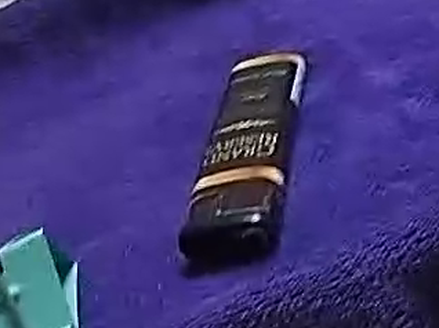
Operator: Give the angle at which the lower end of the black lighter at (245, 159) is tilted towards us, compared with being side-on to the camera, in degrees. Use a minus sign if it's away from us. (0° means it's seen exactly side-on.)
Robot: 53
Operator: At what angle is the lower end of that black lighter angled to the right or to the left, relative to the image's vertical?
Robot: to the left by 12°
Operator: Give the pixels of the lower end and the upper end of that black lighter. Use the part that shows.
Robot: (223, 273) and (272, 46)
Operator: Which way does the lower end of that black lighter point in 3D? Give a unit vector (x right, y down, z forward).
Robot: (-0.14, 0.61, -0.78)
